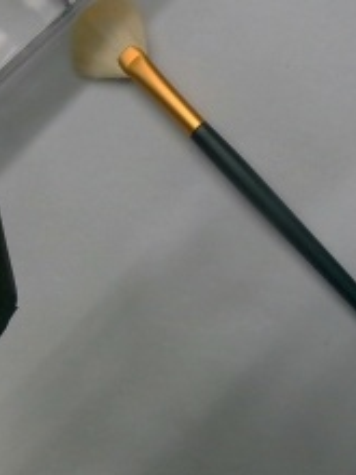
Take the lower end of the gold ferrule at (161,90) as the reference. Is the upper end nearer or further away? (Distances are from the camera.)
further away
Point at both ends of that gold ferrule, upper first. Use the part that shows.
(123,50) and (197,128)
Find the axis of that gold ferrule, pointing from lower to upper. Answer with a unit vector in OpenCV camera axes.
[-0.68, -0.73, 0.12]
